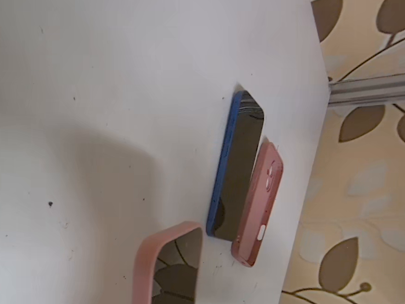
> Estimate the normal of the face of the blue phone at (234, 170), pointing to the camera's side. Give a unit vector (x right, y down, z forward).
(0.87, 0.03, -0.50)
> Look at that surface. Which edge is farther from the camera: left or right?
the right edge
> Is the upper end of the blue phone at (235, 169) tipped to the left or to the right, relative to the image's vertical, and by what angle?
to the right by 13°
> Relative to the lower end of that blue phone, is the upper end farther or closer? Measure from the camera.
farther
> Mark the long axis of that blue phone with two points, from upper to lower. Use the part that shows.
(253, 90) and (219, 239)
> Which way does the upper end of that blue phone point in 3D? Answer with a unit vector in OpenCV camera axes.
(0.18, -0.95, 0.25)
